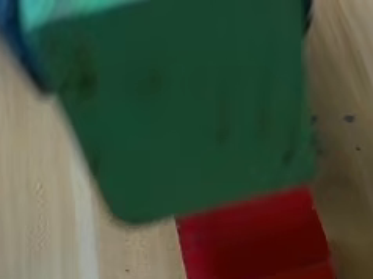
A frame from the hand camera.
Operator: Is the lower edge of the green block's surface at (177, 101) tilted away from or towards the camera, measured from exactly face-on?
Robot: away from the camera
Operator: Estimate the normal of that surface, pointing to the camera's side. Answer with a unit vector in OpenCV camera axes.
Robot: x=0.11, y=0.54, z=-0.84
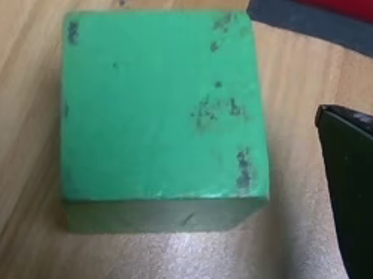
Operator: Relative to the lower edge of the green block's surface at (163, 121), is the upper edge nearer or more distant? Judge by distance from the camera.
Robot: more distant
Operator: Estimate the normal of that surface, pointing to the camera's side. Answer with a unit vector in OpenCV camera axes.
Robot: x=0.10, y=-0.30, z=-0.95
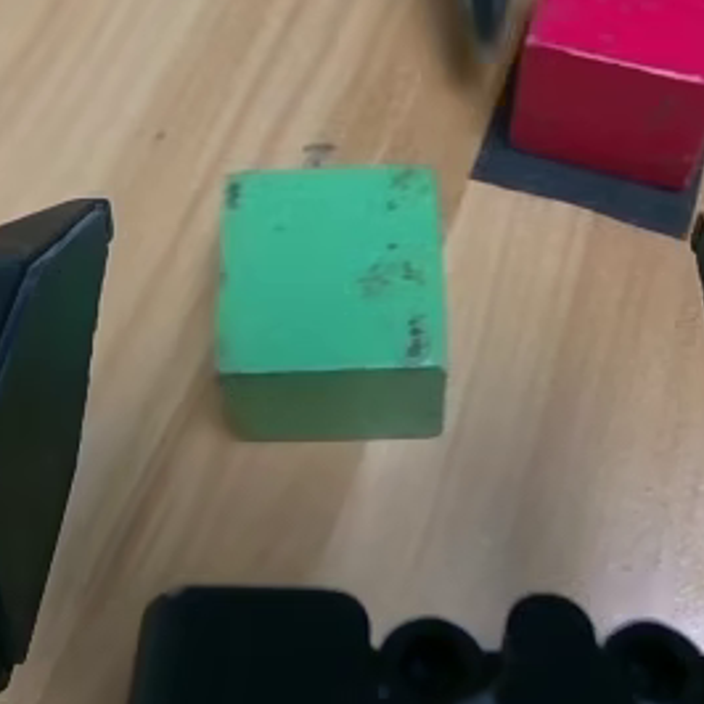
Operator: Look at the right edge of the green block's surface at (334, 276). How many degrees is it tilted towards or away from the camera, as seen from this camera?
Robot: towards the camera by 5°
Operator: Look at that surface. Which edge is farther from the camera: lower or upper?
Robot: the upper edge
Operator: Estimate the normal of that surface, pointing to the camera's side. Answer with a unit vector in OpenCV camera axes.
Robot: x=-0.06, y=-0.36, z=-0.93
